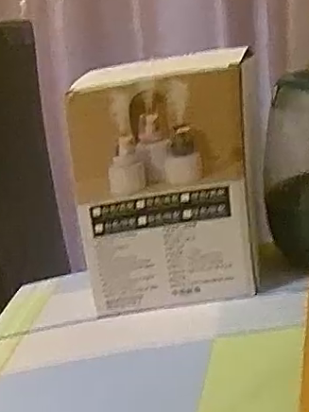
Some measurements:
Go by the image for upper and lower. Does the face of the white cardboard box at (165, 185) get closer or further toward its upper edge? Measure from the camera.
Closer.
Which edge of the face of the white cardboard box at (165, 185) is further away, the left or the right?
The left edge.
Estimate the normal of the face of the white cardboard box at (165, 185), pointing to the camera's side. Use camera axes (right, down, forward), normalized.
x=-0.19, y=0.26, z=-0.95
